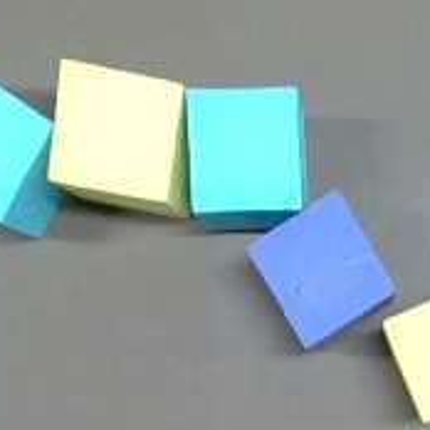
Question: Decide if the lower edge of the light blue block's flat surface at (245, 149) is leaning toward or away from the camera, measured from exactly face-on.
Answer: toward the camera

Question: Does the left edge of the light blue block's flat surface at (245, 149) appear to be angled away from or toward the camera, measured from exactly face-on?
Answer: away from the camera

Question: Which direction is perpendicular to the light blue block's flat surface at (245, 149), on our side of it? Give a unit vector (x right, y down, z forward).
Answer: (-0.17, -0.15, -0.97)

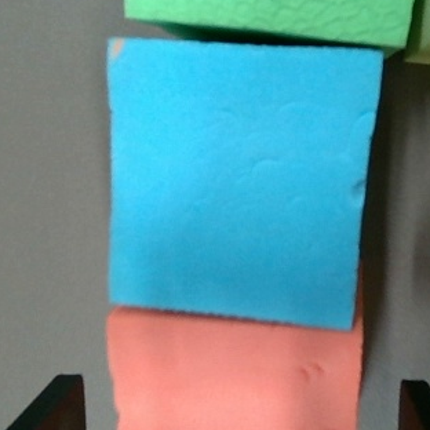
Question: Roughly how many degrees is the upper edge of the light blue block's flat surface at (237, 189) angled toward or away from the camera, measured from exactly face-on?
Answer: toward the camera by 7 degrees

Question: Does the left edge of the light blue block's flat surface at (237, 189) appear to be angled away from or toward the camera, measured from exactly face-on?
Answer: away from the camera

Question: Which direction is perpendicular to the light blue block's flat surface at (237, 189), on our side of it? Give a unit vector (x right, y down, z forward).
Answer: (-0.19, 0.17, -0.97)

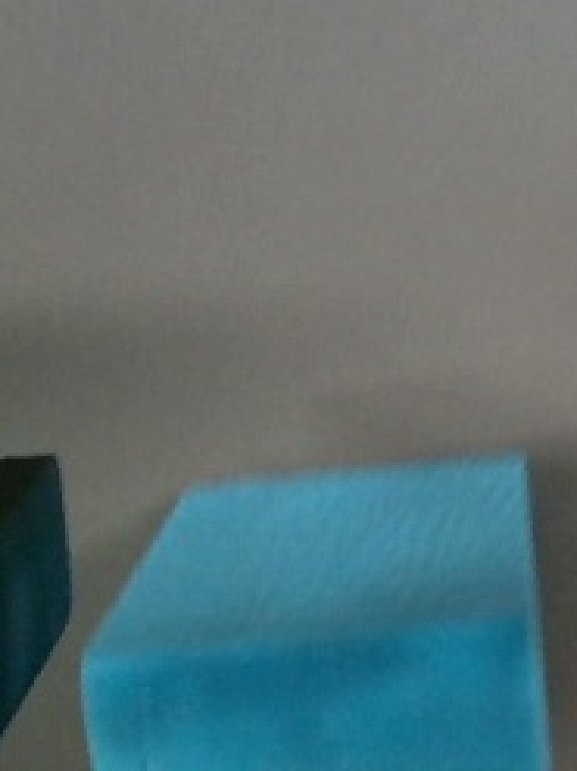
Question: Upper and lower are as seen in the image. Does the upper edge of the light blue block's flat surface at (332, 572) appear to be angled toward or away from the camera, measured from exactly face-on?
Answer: away from the camera

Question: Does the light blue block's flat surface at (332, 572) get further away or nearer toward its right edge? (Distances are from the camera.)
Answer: nearer

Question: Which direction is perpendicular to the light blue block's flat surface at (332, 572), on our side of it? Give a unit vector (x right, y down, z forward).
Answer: (-0.11, -0.96, -0.26)

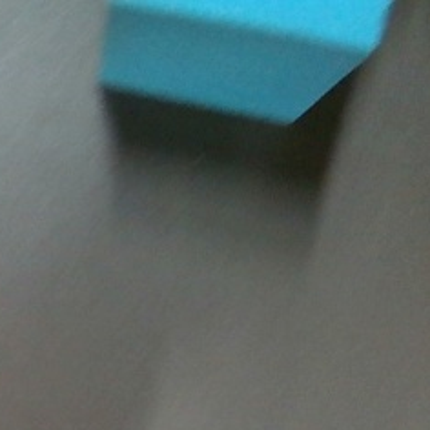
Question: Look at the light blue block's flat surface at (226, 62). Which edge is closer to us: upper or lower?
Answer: the upper edge

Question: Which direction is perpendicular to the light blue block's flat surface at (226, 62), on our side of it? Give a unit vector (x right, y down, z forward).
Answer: (-0.24, 0.95, -0.17)

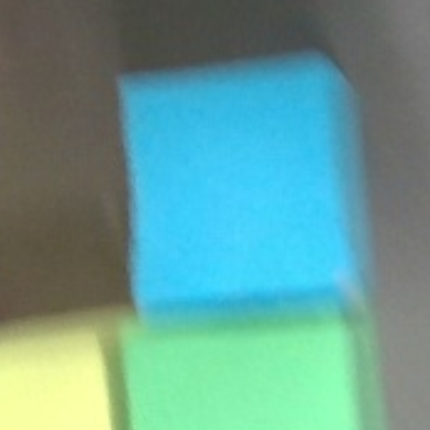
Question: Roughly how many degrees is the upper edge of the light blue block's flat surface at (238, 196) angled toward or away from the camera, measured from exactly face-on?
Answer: away from the camera by 2 degrees

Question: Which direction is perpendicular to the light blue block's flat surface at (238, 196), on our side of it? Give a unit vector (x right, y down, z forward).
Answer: (-0.22, -0.02, -0.97)

